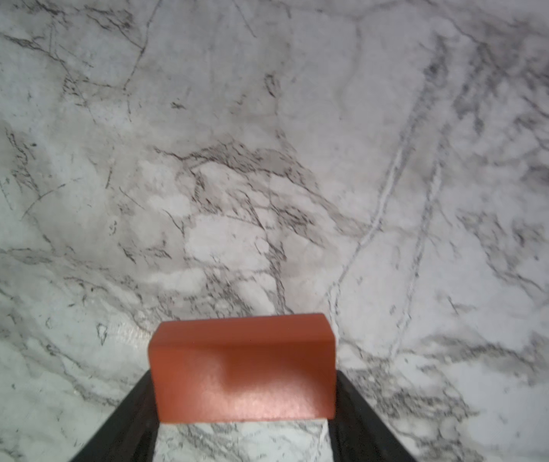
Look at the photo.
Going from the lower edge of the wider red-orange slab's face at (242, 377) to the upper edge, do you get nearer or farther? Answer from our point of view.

nearer

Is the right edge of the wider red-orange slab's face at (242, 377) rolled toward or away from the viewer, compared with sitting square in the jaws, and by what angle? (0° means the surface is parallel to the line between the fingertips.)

3° toward the viewer

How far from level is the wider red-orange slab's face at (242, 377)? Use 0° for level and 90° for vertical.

4°

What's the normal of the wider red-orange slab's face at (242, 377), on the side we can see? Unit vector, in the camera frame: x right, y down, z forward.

(0.08, 0.19, -0.98)

